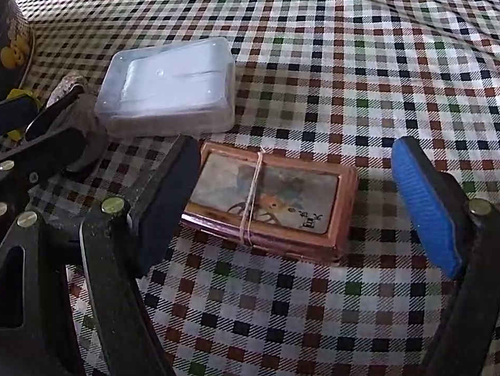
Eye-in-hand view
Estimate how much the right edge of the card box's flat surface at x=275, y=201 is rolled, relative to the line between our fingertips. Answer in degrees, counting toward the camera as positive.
4
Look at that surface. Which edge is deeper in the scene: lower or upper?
upper
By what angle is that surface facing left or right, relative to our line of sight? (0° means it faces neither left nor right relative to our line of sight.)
left by 7 deg
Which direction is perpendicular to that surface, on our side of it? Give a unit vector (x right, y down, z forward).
[-0.18, -0.46, -0.87]
